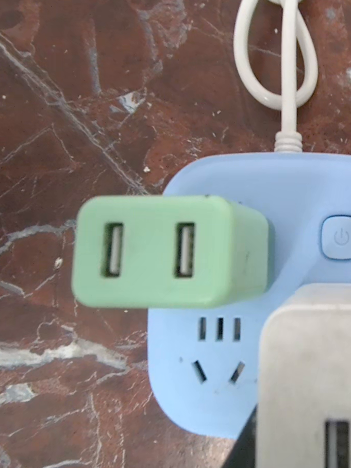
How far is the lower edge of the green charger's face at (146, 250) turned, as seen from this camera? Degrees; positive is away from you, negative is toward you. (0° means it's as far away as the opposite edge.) 0
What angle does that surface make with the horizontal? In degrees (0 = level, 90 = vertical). 1°
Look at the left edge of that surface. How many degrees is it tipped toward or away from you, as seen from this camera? 31° away
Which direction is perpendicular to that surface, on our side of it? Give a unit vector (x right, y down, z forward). [-0.46, -0.04, -0.89]
